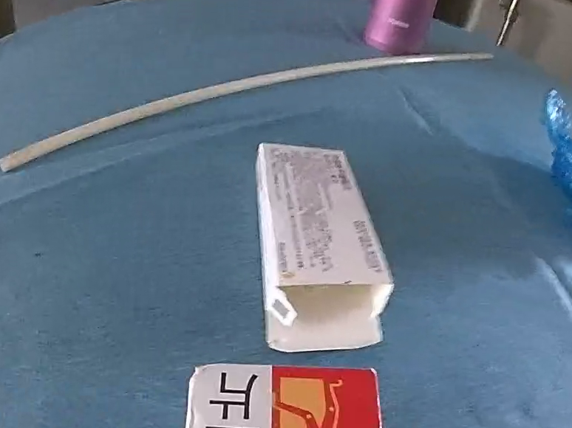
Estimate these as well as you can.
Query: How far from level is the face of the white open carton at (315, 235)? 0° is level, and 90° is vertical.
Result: 2 deg
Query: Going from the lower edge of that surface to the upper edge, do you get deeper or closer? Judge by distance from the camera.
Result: deeper
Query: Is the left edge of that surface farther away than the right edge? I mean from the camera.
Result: no
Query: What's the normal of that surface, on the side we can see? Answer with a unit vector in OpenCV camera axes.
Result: [0.14, -0.77, -0.62]
